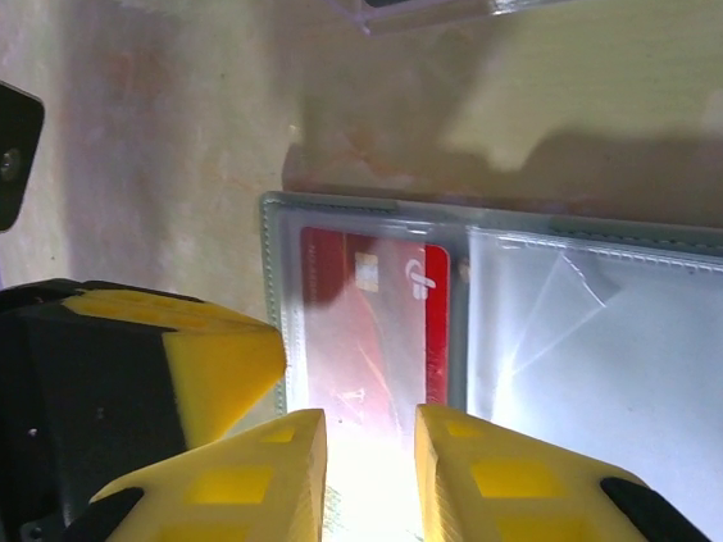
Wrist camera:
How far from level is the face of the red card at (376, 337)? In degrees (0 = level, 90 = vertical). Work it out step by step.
Normal (right, down, forward): (-0.69, 0.22, -0.69)
Up: (-0.67, 0.23, -0.71)
Result: 2 degrees

